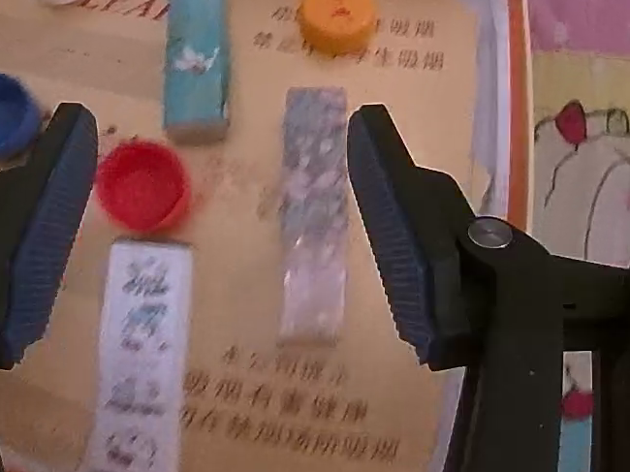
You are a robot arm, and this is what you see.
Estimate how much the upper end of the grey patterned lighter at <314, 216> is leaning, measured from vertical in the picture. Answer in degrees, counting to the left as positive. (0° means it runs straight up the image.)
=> -1
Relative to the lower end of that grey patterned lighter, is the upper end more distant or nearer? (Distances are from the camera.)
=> more distant
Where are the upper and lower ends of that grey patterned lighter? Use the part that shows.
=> <314, 86> and <311, 344>
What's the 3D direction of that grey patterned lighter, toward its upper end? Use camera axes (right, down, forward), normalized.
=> (0.00, -0.98, 0.19)
